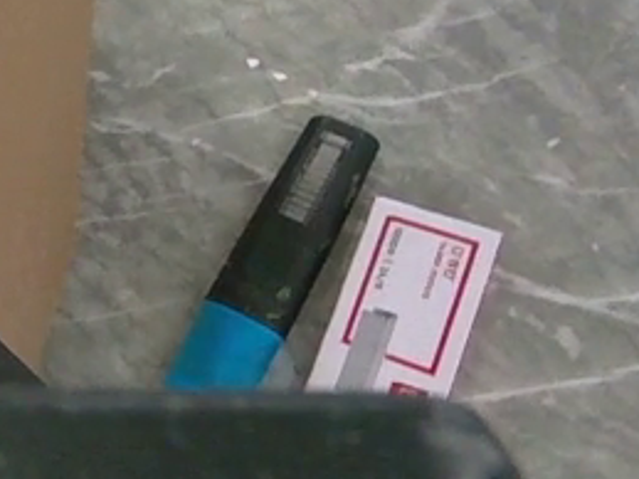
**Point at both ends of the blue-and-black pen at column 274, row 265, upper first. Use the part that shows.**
column 348, row 124 and column 200, row 405

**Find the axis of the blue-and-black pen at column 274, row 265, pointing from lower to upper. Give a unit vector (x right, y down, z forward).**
(0.43, -0.85, 0.32)

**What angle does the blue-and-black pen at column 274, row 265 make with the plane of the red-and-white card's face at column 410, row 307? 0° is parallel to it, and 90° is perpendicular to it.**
3 degrees.

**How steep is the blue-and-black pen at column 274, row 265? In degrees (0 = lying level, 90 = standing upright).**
4 degrees.

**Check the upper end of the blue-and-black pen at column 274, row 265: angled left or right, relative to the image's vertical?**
Right.

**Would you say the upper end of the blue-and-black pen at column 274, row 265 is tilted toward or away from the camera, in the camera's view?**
Away from the camera.

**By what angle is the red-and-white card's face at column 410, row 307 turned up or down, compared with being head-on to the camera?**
15 degrees up.

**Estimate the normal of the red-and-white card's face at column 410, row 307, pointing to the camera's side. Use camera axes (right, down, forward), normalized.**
(-0.02, -0.31, -0.95)

